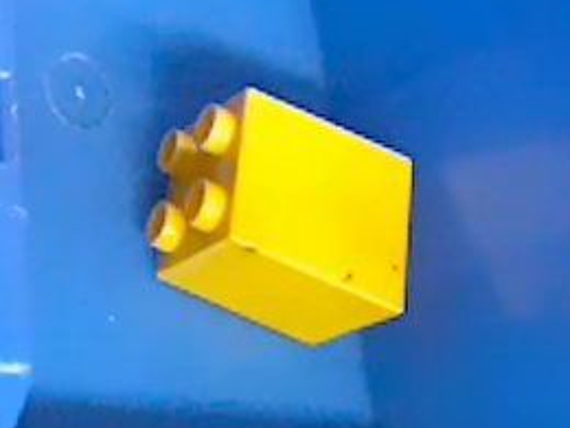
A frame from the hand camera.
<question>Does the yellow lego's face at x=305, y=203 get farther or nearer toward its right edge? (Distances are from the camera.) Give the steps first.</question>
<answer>Normal (right, down, forward): [0.54, -0.20, -0.82]
Result: Farther.</answer>
